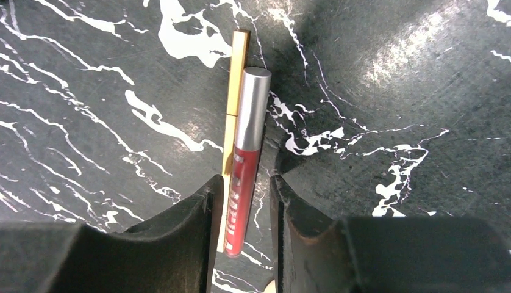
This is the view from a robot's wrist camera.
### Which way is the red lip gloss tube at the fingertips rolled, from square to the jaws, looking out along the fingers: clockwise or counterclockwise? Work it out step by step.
Ends: upper (x=258, y=67); lower (x=232, y=256)
Axis, lower to upper (right, down, forward): (0.13, -0.85, -0.51)
Fingers: (0.00, -0.76, 0.65)
Result: Clockwise

